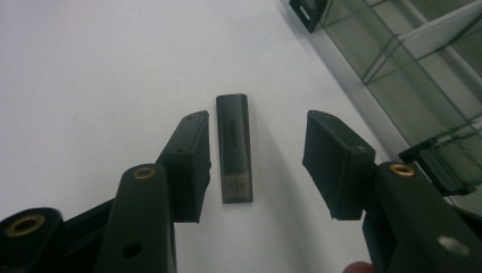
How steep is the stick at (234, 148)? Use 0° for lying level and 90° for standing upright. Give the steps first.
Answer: Ends: lower (238, 202); upper (230, 94)
Axis, upper to lower (right, down, forward): x=0.08, y=0.97, z=-0.25
Up: x=-0.05, y=-0.30, z=-0.95
Result: 3 deg
